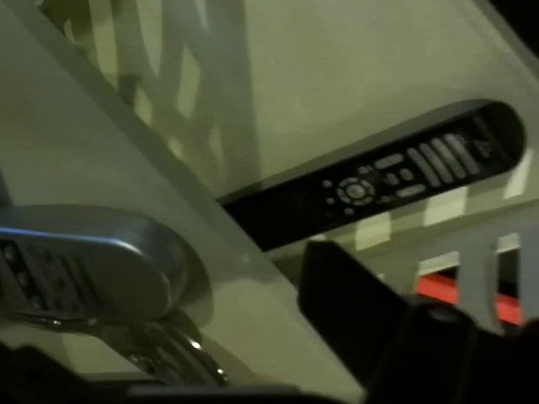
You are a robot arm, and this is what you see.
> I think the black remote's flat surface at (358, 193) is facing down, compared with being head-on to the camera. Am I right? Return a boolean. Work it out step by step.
Normal (right, down, forward): (-0.31, 0.55, -0.78)
Result: True
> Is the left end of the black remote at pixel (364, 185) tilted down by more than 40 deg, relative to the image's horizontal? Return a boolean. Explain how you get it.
Ends: left (235, 230); right (526, 130)
Result: False
